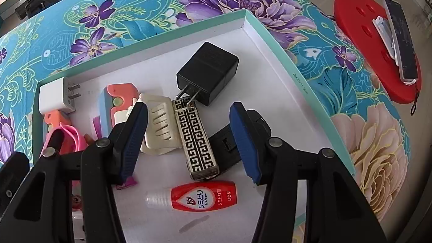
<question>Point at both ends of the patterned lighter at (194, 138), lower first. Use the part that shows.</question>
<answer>(208, 179) and (180, 96)</answer>
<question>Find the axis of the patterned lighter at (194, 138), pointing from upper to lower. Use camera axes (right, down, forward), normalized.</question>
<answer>[0.35, 0.86, -0.36]</answer>
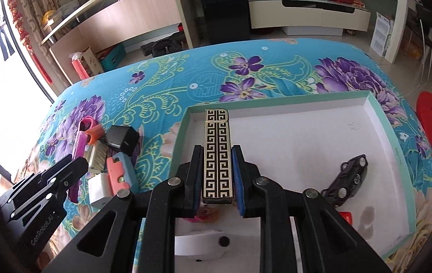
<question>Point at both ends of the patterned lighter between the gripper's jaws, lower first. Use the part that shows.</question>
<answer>(218, 203) and (216, 109)</answer>
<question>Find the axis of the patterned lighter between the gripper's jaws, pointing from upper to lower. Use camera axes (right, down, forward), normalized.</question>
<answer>[0.01, 0.79, -0.62]</answer>
